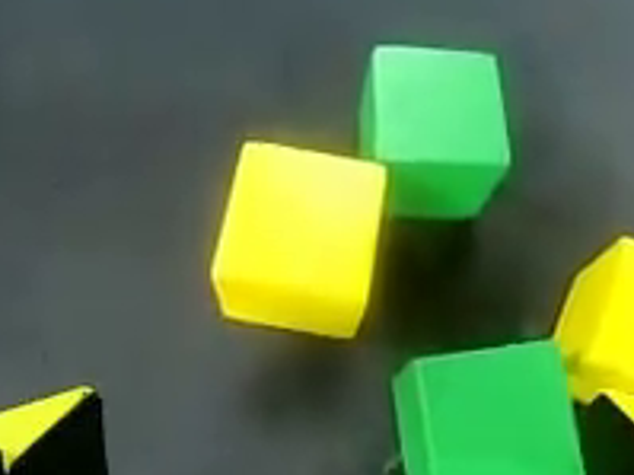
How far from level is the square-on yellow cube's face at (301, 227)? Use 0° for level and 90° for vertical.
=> 3°
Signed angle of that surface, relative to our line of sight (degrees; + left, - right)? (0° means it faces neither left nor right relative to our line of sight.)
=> 0
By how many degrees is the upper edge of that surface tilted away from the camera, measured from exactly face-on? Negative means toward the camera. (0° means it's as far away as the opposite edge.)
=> 19
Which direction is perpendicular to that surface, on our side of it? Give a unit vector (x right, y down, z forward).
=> x=0.02, y=-0.32, z=-0.95
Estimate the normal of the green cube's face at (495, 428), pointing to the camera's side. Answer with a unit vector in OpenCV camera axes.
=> x=-0.03, y=-0.33, z=-0.94
